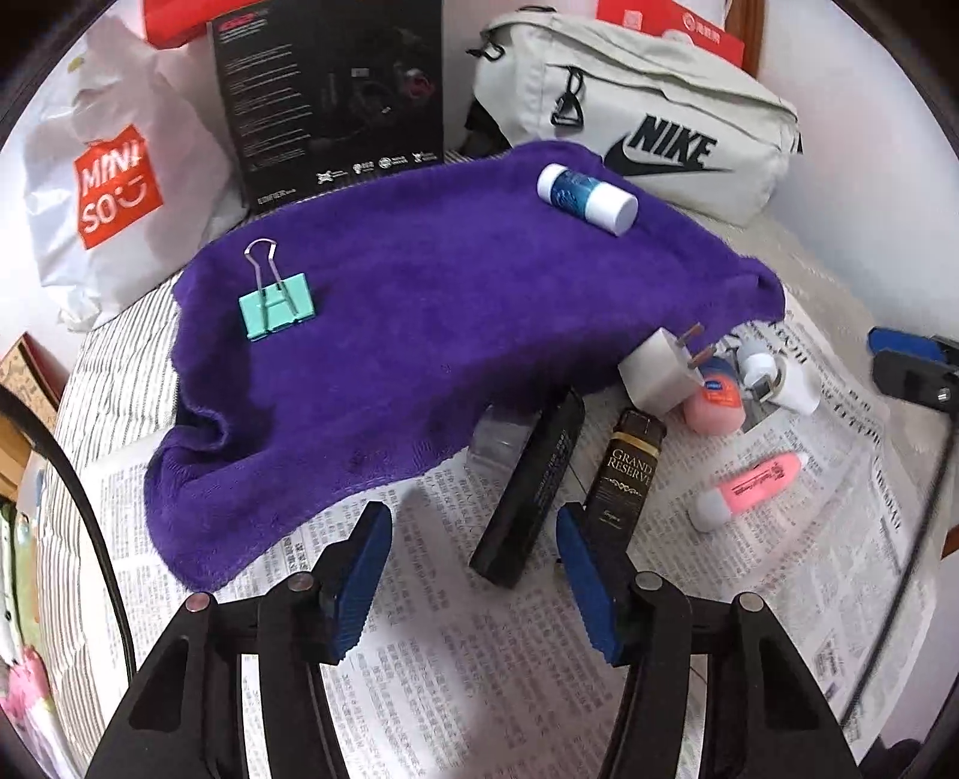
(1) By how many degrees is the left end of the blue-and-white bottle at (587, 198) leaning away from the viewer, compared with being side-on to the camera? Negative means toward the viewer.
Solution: 27
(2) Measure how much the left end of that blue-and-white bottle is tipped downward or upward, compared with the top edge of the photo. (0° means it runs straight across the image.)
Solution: 25 degrees upward.
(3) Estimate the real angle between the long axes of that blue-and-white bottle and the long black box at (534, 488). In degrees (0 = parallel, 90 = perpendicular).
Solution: 69 degrees.
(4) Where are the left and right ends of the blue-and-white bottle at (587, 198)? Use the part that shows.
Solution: (538, 177) and (634, 222)
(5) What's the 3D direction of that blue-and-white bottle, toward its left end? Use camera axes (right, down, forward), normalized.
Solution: x=-0.69, y=-0.60, z=0.41
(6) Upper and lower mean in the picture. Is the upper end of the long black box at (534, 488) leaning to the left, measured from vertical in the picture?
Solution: Nope.
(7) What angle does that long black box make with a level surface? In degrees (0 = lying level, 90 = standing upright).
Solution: 2 degrees.
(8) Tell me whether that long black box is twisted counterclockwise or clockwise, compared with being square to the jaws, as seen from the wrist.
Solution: Clockwise.
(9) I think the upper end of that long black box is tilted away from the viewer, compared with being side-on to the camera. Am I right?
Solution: Yep.
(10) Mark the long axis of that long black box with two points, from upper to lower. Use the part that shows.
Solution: (573, 391) and (490, 583)
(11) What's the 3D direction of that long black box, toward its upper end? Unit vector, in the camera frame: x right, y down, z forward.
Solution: x=0.43, y=-0.76, z=0.50
